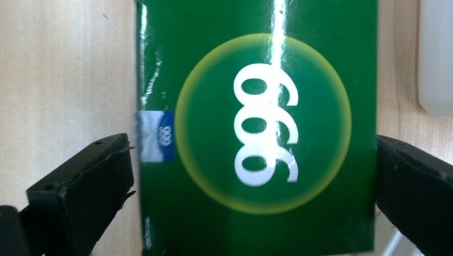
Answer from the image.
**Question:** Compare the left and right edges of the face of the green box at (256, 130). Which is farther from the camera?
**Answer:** Right.

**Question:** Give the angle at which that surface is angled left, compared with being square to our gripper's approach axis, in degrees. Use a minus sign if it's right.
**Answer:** -4

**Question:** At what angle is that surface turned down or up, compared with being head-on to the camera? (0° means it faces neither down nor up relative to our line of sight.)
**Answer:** Down by 4°.

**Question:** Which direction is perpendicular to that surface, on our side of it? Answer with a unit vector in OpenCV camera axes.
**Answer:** [0.07, 0.05, -1.00]

